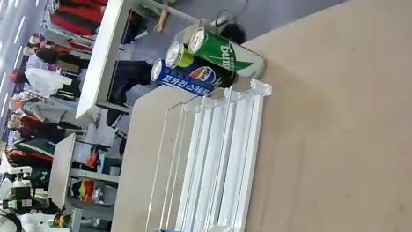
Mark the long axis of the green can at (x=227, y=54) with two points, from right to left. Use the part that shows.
(x=263, y=71) and (x=190, y=39)
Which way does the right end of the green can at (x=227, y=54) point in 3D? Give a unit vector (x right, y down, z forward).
(0.86, 0.30, 0.41)
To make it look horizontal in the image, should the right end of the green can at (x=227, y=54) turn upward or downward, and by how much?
turn it 24 degrees up
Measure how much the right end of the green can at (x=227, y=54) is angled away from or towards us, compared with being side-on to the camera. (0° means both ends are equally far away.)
24 degrees away
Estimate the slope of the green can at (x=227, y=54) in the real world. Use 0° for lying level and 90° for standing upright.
83 degrees
